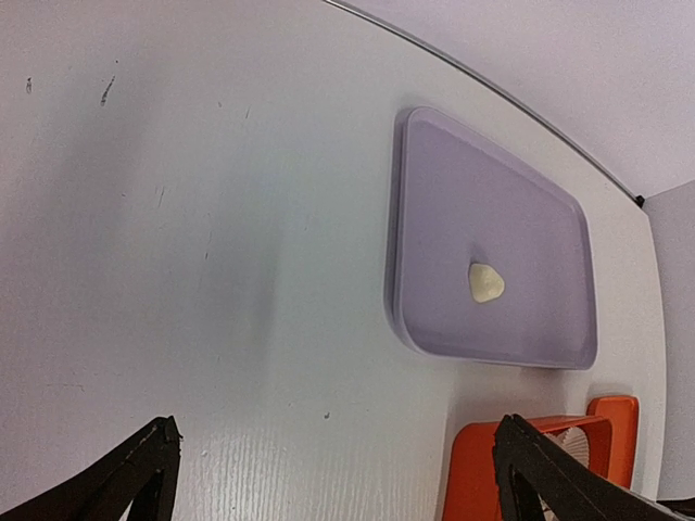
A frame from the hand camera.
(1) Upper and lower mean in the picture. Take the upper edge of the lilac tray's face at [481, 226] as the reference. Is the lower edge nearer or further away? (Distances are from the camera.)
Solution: Nearer.
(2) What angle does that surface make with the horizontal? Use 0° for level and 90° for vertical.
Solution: 0 degrees.
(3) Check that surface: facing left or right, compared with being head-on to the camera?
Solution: Right.
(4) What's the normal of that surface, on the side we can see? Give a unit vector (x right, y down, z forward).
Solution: x=0.46, y=-0.23, z=-0.86
